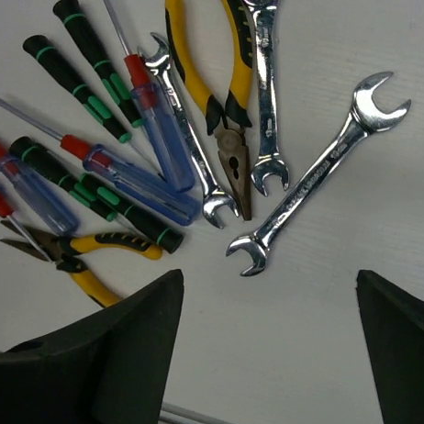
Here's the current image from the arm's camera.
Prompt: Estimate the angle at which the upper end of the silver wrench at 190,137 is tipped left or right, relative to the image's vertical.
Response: Left by 23 deg.

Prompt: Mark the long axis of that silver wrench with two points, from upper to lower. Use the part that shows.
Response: 147,34 and 227,226

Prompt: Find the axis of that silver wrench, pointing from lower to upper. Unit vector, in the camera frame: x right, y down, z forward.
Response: (-0.39, -0.92, -0.09)

